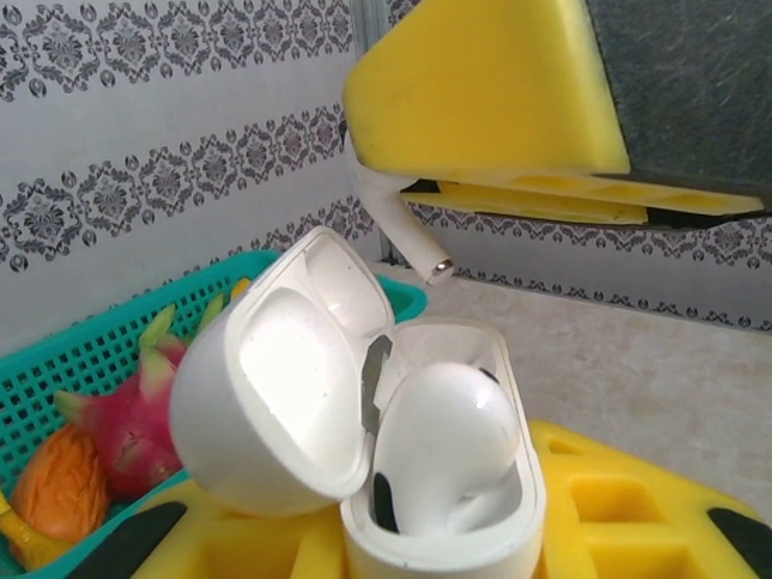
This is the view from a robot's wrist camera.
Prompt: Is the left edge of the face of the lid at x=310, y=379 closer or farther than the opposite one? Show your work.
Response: Normal (right, down, forward): (0.73, -0.58, -0.36)
Result: Closer

